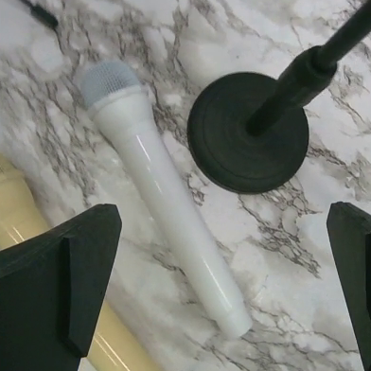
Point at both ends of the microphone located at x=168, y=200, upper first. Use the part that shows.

x=98, y=63 and x=240, y=336

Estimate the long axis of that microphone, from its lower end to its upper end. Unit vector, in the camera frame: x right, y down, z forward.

[-0.46, -0.89, -0.04]

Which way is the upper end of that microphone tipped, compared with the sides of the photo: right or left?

Left.

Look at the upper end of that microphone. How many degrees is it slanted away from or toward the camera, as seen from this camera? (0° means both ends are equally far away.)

4 degrees toward the camera.

